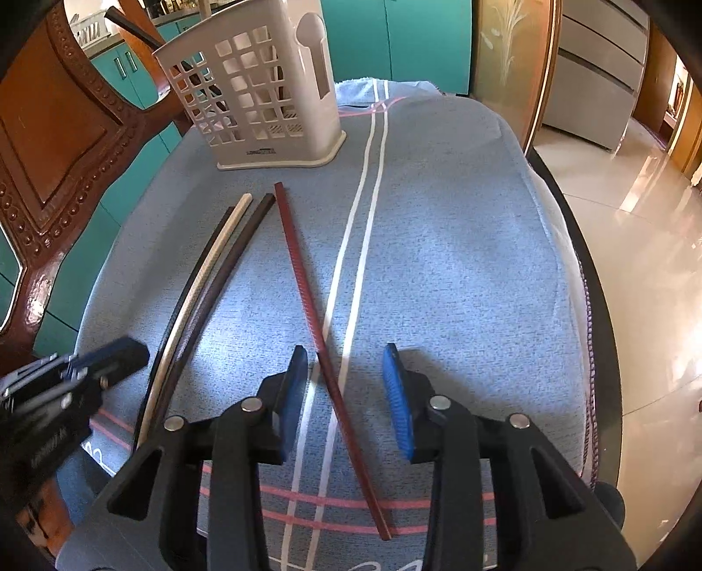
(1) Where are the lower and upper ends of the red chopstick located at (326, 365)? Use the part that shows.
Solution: (387, 540) and (277, 182)
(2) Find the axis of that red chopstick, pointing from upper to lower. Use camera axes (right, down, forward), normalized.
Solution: [0.31, 0.80, -0.51]
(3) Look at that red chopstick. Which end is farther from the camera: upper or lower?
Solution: Upper
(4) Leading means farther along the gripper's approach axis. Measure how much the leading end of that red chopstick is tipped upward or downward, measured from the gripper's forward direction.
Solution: 42° up
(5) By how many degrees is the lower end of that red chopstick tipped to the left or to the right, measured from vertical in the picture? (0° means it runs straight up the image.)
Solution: 17° right
